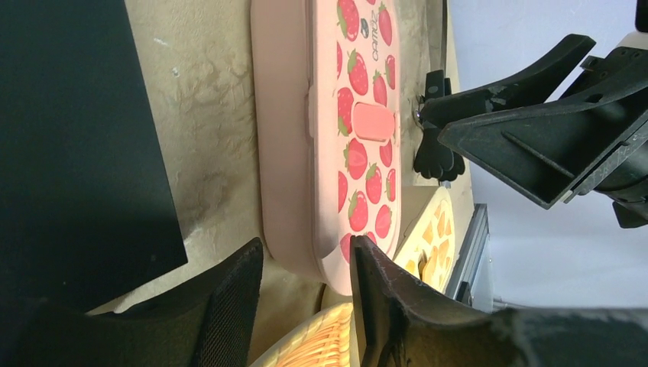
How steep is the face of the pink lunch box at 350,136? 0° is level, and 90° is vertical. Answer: 2°
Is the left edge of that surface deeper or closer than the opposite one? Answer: Closer
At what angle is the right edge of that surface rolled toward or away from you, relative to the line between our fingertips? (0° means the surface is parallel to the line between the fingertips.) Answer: Away by 54°
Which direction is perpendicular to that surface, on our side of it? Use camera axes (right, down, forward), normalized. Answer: [0.80, 0.04, -0.59]
